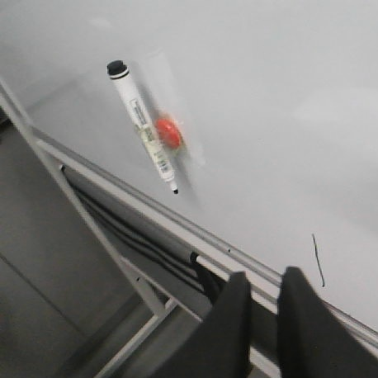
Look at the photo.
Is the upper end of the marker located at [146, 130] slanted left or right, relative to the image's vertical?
left
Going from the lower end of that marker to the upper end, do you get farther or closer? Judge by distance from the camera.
closer
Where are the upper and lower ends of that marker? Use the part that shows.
[112, 61] and [176, 193]
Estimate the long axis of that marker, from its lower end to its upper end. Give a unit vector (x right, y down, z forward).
x=-0.30, y=-0.69, z=-0.65
